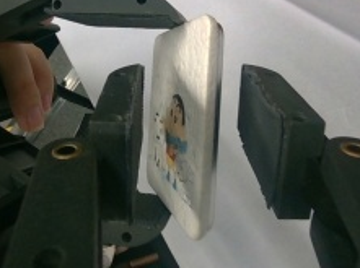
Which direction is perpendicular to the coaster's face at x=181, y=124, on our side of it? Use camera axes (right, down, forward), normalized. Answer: x=-0.92, y=-0.01, z=-0.40
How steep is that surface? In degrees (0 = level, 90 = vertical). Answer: 29 degrees.
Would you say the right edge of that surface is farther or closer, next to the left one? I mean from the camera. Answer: Closer.
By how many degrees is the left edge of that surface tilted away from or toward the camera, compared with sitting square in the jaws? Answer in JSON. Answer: {"direction": "away", "degrees": 70}
